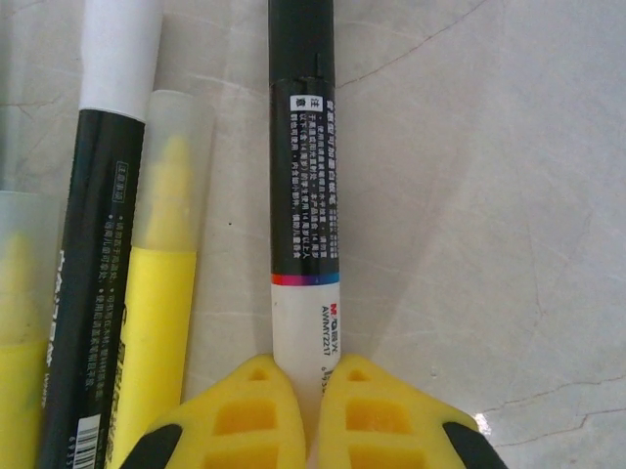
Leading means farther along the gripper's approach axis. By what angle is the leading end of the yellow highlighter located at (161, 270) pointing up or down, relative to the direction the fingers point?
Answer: up by 59°
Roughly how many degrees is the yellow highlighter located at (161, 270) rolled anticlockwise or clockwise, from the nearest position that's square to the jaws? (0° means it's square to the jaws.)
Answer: clockwise by 7°
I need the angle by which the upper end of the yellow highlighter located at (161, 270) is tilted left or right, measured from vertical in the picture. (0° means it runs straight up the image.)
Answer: right by 7°
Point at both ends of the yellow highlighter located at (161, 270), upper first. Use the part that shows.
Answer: (185, 94) and (137, 466)
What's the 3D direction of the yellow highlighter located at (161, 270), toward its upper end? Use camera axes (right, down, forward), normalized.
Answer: x=0.10, y=-0.99, z=0.09
